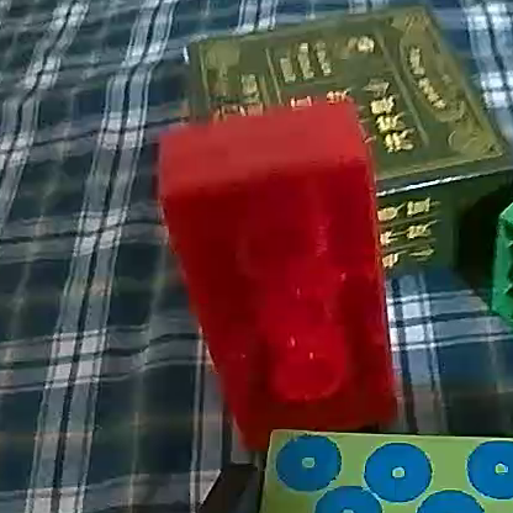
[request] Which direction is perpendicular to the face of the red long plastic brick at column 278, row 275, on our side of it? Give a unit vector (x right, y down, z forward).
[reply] (0.06, 0.59, -0.81)
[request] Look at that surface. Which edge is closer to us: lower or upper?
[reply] upper
